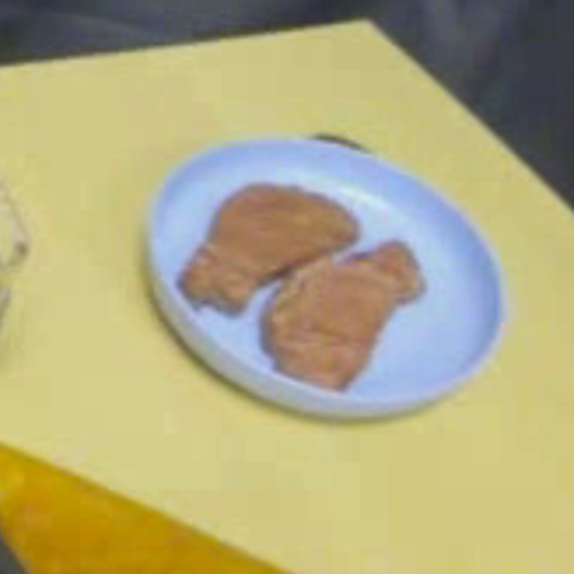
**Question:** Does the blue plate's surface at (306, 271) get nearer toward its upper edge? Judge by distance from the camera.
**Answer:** no

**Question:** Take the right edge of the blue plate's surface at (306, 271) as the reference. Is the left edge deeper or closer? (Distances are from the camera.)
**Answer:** closer

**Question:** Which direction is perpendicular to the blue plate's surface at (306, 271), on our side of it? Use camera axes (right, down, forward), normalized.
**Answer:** (0.39, -0.62, -0.68)

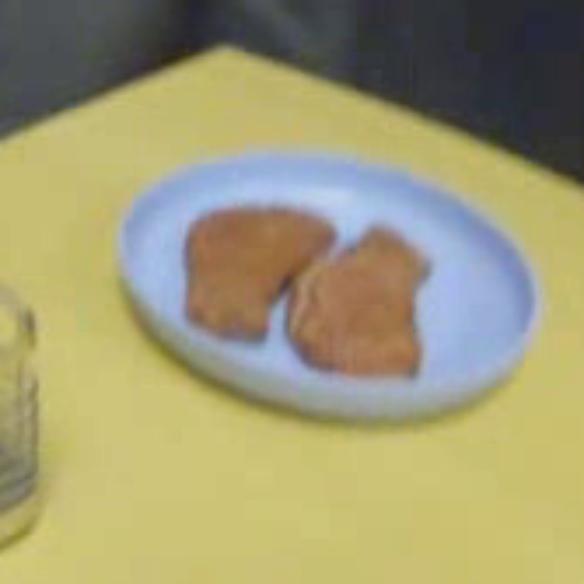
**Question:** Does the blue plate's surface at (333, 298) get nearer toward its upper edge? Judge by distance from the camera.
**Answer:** no

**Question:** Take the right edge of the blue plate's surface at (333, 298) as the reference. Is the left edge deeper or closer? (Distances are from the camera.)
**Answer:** closer

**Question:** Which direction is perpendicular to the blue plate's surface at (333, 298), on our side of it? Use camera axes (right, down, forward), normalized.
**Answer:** (0.15, -0.81, -0.56)

